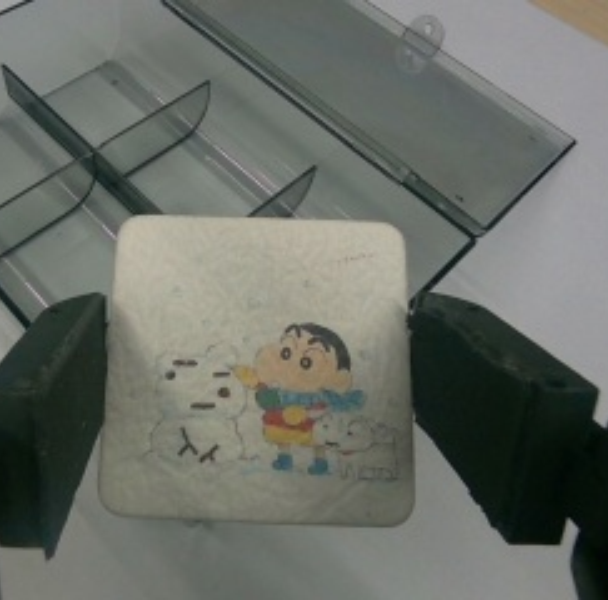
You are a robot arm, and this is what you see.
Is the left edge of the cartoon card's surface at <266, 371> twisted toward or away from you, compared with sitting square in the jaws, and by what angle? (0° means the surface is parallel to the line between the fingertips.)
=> away by 3°
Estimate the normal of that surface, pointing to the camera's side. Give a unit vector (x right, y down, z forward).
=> [0.11, -0.25, -0.96]
